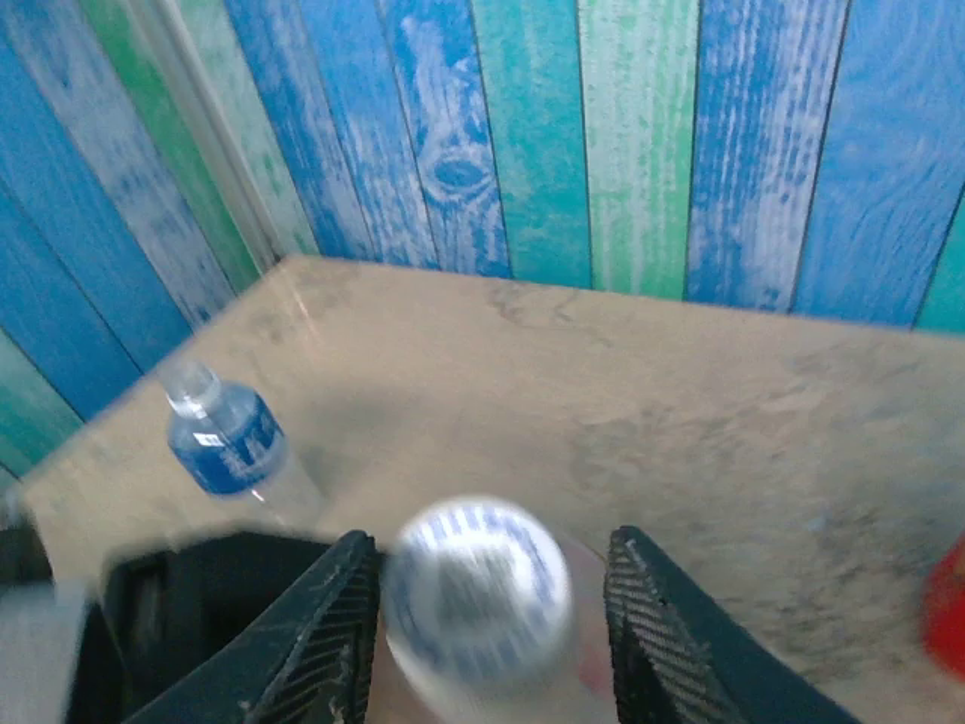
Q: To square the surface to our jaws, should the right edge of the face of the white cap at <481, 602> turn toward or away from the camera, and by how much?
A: Turn it away from the camera by 8 degrees.
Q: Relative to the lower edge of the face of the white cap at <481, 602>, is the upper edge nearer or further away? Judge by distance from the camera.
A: Further away.
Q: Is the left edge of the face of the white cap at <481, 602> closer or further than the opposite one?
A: Further.
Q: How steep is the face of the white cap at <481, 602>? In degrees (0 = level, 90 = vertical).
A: 11 degrees.
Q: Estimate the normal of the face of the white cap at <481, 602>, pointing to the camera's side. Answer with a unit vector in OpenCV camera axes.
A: [-0.16, -0.60, -0.78]
